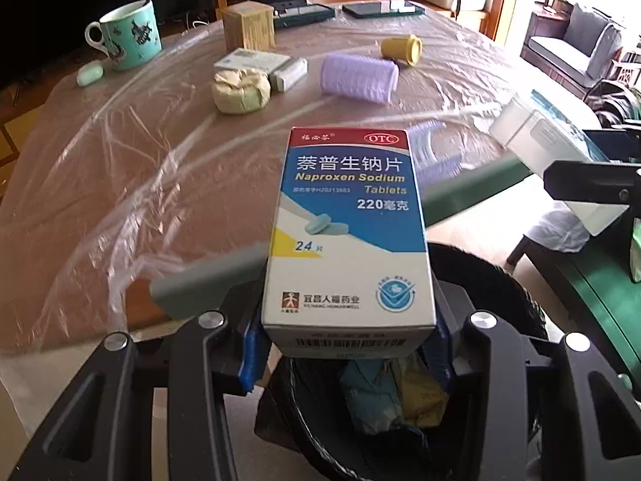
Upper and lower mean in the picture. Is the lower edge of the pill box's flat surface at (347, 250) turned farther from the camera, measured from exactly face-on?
No.
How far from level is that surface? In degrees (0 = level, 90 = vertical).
4 degrees.
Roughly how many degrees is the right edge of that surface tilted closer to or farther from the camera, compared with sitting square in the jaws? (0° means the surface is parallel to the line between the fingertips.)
Farther by 1 degree.
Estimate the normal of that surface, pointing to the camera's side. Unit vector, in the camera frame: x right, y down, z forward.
x=-0.02, y=-0.50, z=-0.87
